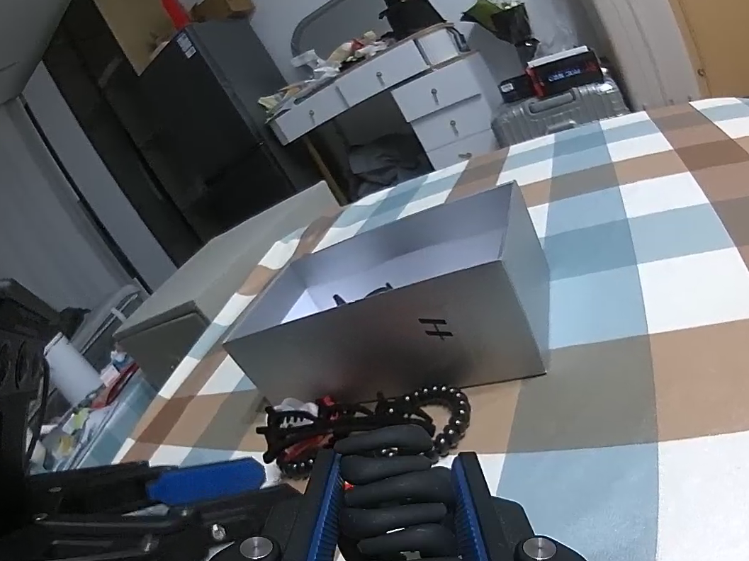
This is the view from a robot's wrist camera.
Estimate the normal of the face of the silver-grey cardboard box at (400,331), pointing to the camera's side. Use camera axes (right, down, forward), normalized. (-0.35, 0.54, -0.77)
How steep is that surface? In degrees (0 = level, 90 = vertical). 89 degrees
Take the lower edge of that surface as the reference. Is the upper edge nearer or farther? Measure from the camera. nearer
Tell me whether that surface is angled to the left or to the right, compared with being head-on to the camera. left
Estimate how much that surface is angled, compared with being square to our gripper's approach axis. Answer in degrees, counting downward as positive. 29
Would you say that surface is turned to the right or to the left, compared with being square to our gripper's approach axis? left
